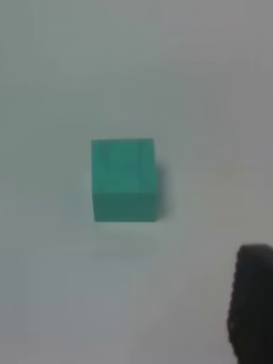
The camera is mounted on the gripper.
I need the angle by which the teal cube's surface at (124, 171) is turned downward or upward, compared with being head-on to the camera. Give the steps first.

Normal (right, down, forward): (0.02, -0.53, -0.85)
Result: upward by 33 deg

